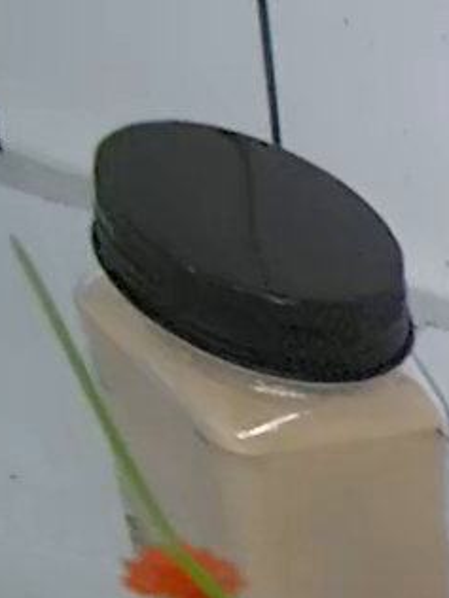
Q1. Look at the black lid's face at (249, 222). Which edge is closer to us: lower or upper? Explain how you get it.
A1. Normal (right, down, forward): [0.07, -0.71, -0.70]
Result: The lower edge.

